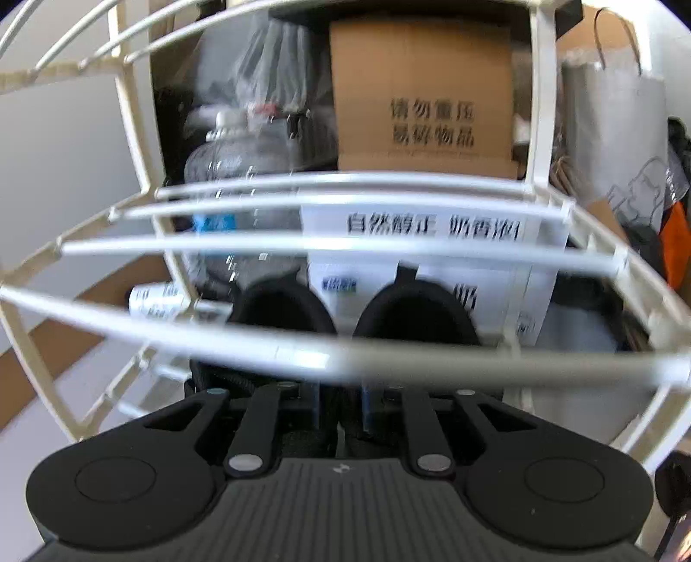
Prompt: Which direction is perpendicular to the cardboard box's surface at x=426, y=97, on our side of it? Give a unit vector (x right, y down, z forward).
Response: [-0.17, 0.47, -0.87]

